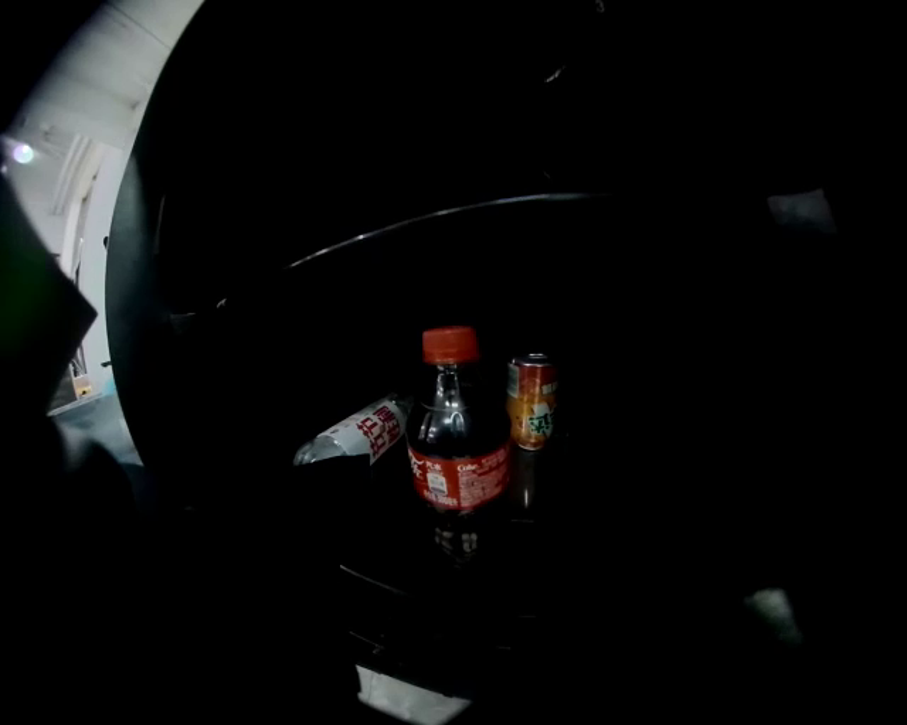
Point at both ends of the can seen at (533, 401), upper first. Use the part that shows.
(533, 353) and (531, 449)
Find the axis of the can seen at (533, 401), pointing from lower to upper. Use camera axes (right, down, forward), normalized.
x=-0.09, y=-0.97, z=-0.21
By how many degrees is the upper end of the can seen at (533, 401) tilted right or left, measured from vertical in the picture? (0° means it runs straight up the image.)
1 degree right
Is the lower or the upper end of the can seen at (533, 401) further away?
lower
